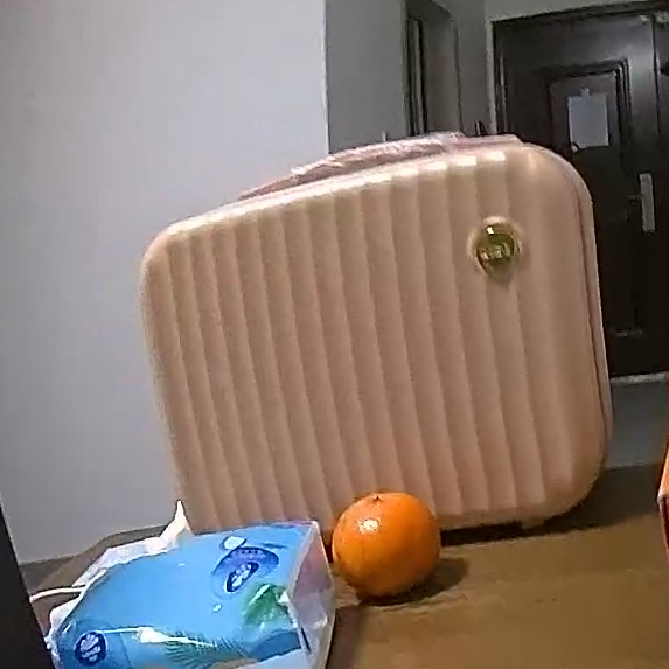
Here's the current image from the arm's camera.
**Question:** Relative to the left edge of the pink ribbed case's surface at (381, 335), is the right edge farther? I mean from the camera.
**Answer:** no

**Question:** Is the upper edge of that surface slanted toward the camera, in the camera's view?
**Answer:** yes

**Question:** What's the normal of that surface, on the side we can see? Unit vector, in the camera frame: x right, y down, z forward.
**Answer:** (-0.36, 0.14, -0.92)

